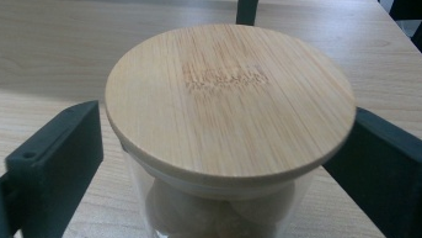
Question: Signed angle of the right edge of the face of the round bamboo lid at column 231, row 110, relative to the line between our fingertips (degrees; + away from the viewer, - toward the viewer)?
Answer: -1

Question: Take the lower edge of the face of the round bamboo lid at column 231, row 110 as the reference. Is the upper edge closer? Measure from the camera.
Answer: no

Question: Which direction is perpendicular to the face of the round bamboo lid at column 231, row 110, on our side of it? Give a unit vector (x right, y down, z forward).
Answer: (0.04, -0.71, -0.70)

